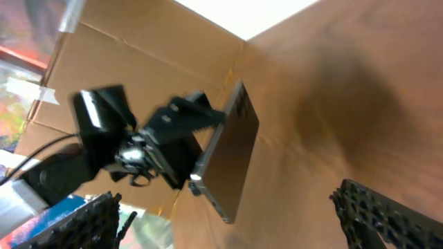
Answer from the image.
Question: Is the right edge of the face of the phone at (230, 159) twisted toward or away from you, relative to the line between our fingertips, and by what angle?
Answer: Away from me by 61 degrees

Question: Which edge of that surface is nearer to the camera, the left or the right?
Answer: The left edge

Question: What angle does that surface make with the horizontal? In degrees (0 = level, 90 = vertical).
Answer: 54 degrees

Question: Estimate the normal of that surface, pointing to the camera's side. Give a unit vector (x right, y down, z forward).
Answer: [0.88, -0.09, -0.47]

